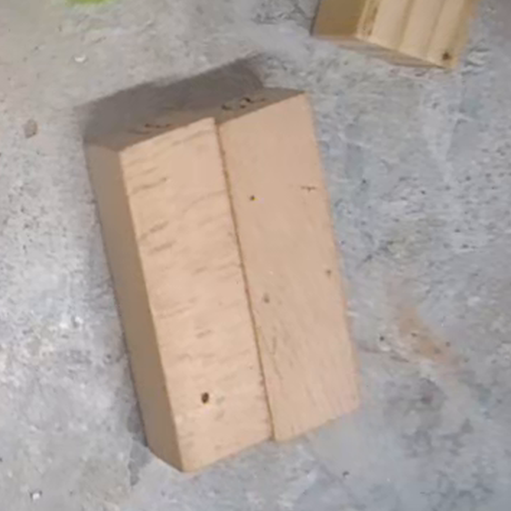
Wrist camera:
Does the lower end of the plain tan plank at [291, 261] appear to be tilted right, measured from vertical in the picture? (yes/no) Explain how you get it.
Ends: lower [322, 439]; upper [262, 94]
Result: Yes
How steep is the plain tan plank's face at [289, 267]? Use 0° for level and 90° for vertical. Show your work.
Normal (right, down, forward): x=0.63, y=0.20, z=-0.75
Up: x=0.63, y=0.21, z=-0.75
Result: 0 degrees
